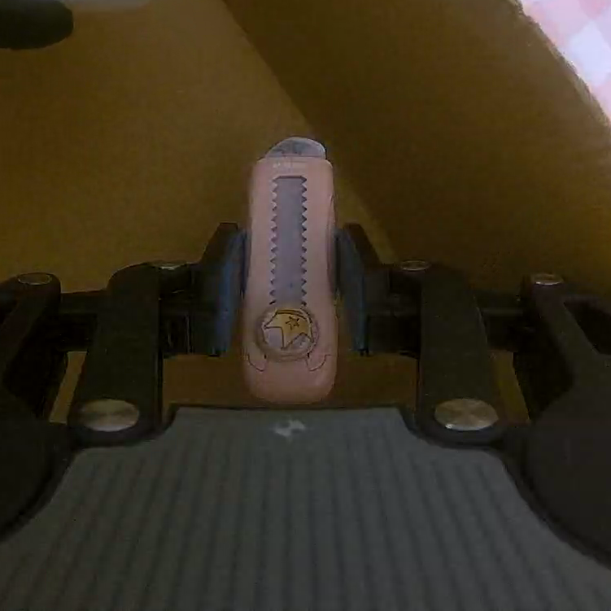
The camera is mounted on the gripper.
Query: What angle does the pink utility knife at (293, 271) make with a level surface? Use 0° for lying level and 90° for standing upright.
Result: 15 deg
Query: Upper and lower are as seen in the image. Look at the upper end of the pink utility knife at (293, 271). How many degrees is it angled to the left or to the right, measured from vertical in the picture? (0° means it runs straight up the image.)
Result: to the right by 4 deg
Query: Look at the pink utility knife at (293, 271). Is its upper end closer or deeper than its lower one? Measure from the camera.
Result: deeper
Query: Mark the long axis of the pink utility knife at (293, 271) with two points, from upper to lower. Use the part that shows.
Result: (301, 137) and (285, 403)
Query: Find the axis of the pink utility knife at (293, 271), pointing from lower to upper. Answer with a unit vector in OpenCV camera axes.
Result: (0.05, -0.95, 0.30)
